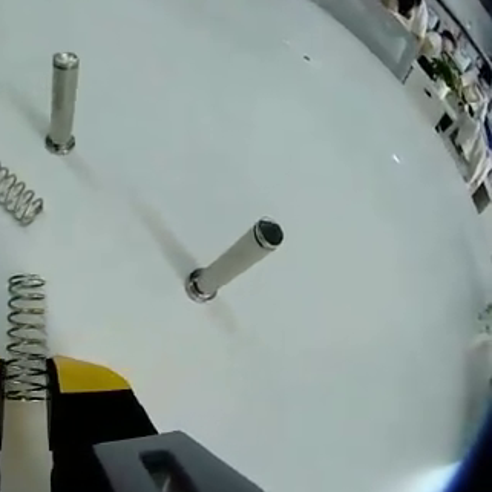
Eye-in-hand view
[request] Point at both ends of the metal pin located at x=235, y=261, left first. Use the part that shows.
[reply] x=188, y=295 and x=279, y=224
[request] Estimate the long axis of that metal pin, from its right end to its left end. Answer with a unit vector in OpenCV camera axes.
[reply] x=-0.54, y=0.40, z=0.74
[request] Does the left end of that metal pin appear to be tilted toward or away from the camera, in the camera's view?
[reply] Away from the camera
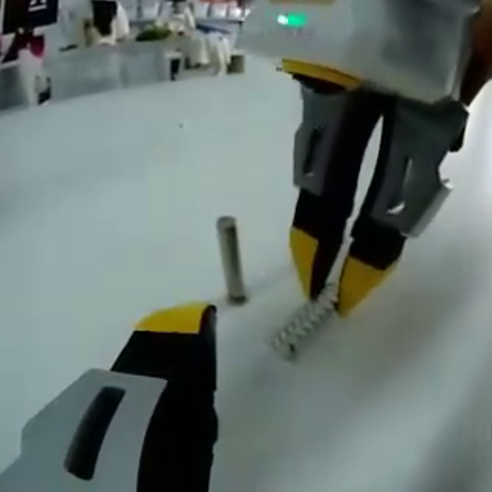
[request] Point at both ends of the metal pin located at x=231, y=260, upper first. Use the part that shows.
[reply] x=225, y=216 and x=238, y=304
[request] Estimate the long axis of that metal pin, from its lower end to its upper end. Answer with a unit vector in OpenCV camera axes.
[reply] x=-0.07, y=-0.79, z=-0.61
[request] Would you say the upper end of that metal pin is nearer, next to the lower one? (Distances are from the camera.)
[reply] Yep
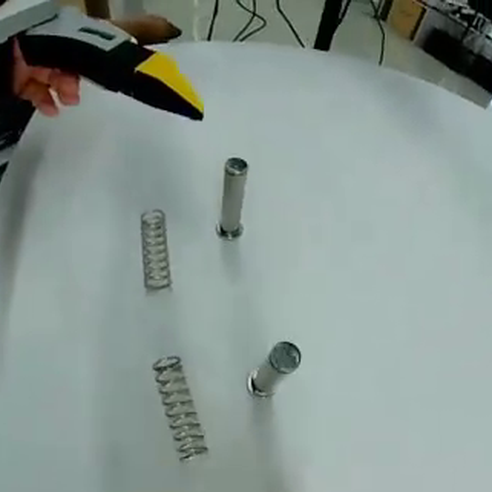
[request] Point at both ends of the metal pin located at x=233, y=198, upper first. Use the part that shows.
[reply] x=237, y=158 and x=228, y=238
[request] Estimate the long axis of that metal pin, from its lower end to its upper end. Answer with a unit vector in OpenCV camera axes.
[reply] x=0.11, y=-0.54, z=-0.84
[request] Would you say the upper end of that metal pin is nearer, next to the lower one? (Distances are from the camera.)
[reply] Yep
